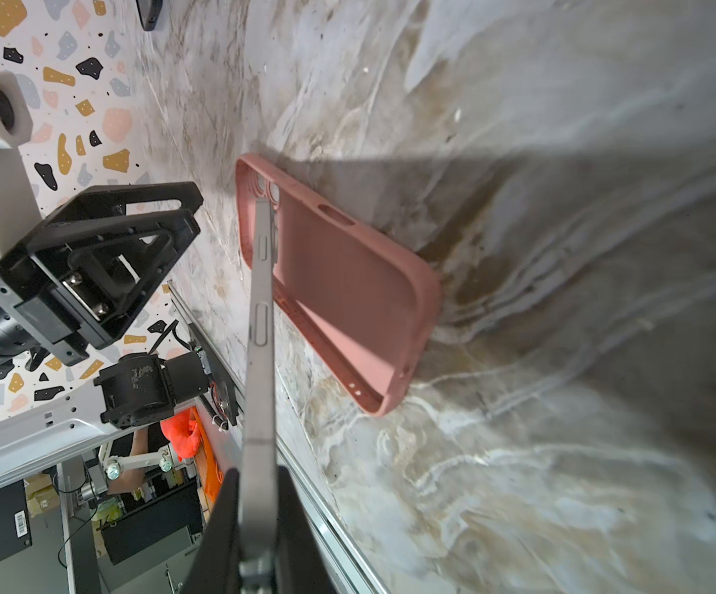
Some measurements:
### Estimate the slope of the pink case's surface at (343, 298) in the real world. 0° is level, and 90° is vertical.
2°.

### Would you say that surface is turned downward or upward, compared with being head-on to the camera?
Down.

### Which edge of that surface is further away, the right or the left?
Left.

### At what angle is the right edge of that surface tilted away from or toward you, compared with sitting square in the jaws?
64° toward.

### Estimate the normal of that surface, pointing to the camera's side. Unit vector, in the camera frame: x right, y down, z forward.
[-0.76, 0.30, -0.57]

